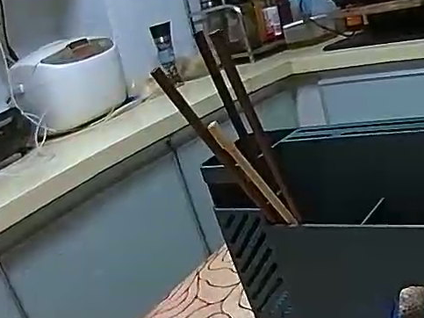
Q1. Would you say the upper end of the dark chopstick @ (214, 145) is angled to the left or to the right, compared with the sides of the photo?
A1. To the left

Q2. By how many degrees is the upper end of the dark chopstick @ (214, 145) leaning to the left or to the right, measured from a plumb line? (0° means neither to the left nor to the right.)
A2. 21° to the left

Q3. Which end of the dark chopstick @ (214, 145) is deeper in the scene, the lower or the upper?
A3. The lower end

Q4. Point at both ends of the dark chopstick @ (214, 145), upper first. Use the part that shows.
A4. (154, 68) and (276, 220)

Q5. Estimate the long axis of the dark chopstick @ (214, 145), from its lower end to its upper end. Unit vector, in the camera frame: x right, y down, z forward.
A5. (-0.60, -0.70, -0.39)

